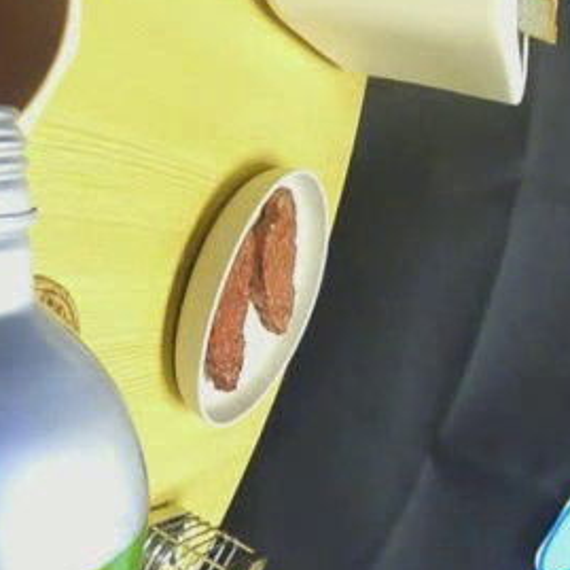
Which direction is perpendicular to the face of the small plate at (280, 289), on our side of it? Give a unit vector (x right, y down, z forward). (0.90, 0.28, -0.32)
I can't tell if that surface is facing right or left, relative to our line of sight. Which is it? Right.
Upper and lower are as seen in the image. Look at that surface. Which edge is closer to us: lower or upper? Upper.
